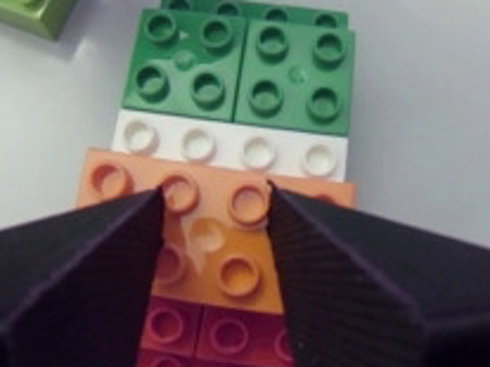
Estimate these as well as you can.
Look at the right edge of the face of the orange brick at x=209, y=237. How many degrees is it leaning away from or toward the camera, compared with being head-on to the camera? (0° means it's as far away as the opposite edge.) toward the camera by 5°
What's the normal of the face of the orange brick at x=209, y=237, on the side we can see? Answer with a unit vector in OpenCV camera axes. x=-0.02, y=-0.07, z=-1.00
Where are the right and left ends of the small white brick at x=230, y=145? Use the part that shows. x=346, y=161 and x=114, y=127
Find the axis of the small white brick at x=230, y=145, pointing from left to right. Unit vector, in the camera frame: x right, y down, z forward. x=0.99, y=0.15, z=-0.05
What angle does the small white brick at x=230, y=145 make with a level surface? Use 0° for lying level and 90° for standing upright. 0°
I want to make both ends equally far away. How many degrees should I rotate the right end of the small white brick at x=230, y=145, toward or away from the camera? turn it away from the camera by 5°
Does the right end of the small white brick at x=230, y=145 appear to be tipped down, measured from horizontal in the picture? yes
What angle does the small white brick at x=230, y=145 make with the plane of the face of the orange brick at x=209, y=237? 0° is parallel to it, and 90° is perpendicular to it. 1°
